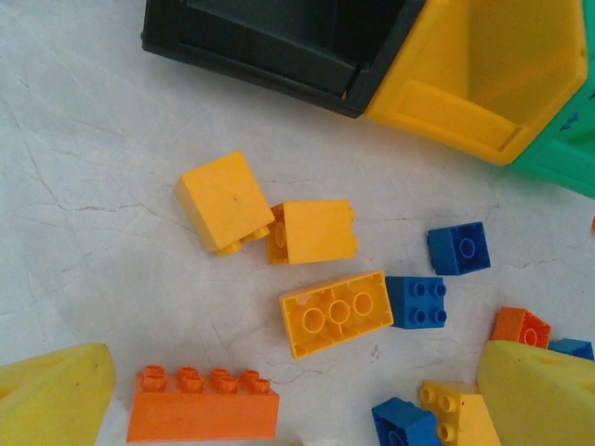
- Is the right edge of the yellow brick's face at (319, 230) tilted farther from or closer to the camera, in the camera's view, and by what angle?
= 27 deg farther
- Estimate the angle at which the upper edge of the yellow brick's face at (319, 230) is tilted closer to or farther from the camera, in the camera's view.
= 7 deg farther
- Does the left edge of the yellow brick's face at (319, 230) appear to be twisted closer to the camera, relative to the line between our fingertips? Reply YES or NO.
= YES
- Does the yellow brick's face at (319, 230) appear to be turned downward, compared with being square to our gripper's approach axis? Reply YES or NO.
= NO
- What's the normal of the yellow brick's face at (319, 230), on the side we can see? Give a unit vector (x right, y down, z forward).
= (0.40, -0.12, -0.91)
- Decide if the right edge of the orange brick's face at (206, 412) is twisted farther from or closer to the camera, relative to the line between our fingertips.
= Farther
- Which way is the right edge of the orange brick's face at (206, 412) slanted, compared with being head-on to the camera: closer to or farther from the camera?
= Farther
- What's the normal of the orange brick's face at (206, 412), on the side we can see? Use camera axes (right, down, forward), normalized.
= (0.41, -0.11, -0.91)
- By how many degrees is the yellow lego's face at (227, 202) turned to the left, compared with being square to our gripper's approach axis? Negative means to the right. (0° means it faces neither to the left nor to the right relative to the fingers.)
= -26
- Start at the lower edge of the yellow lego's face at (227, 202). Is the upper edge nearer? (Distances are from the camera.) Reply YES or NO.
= NO
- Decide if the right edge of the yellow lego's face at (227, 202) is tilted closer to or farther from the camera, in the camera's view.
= Farther
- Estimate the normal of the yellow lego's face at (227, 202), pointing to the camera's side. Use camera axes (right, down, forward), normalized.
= (0.39, -0.13, -0.91)
